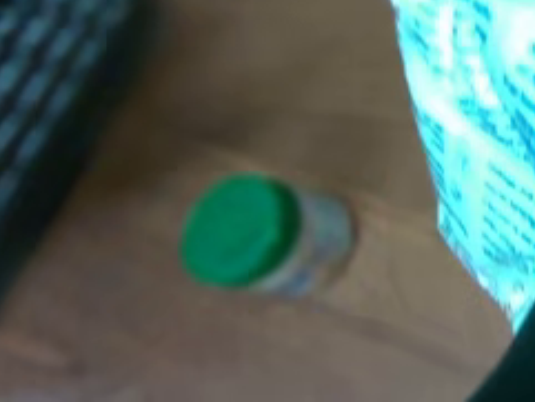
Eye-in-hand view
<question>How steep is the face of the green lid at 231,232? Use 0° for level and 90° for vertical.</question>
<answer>1 degree</answer>
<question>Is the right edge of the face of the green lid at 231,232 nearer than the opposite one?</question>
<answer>yes</answer>
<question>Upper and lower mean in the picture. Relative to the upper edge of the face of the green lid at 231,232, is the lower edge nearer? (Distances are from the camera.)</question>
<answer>yes</answer>
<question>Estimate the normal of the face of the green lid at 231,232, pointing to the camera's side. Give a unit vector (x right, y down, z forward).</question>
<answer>(-0.62, -0.18, -0.76)</answer>
